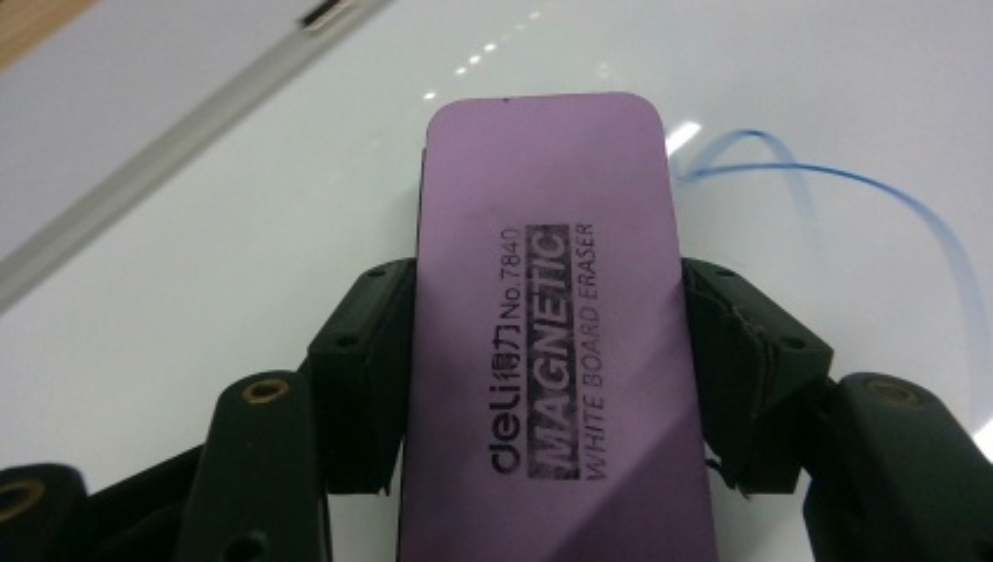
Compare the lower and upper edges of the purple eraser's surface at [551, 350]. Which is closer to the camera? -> the lower edge
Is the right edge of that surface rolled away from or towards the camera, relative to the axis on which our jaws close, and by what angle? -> towards the camera by 3 deg
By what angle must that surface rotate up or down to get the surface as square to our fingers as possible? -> turn it down by 38 deg
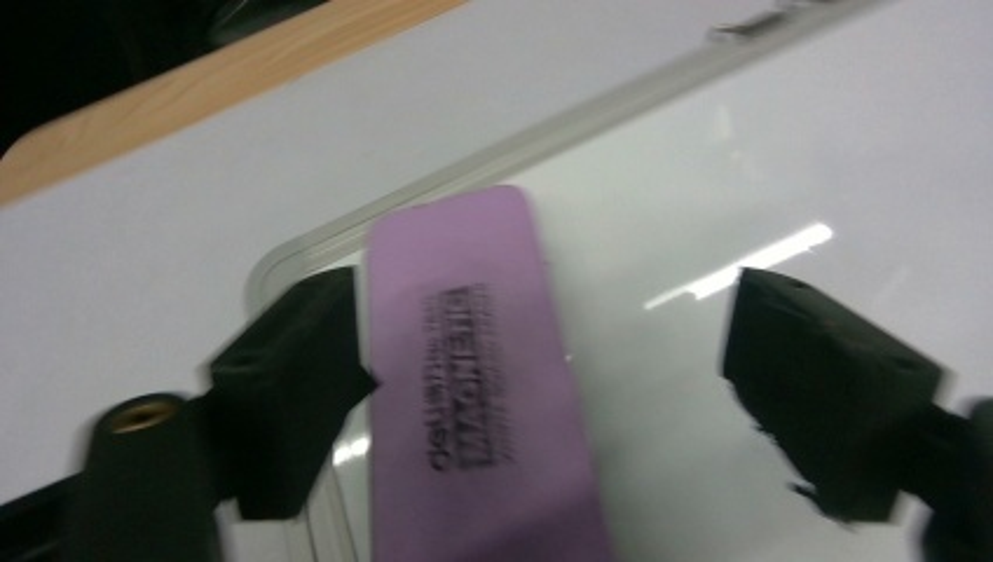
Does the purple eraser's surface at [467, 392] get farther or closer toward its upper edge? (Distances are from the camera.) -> farther
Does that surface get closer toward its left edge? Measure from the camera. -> no
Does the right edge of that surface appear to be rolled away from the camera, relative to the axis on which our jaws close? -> no
